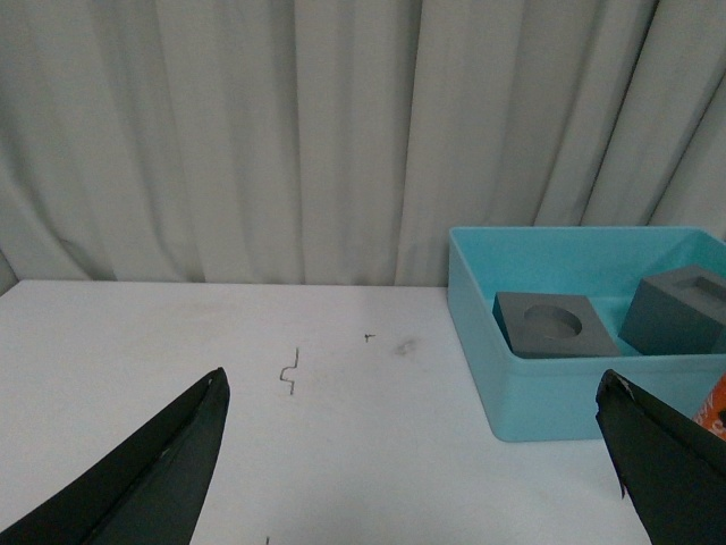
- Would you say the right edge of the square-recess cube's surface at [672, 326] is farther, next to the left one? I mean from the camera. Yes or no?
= No
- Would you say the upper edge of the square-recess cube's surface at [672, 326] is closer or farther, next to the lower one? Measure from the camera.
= Closer
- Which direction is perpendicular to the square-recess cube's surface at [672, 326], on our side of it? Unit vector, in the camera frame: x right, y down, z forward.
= x=-0.91, y=0.17, z=-0.38
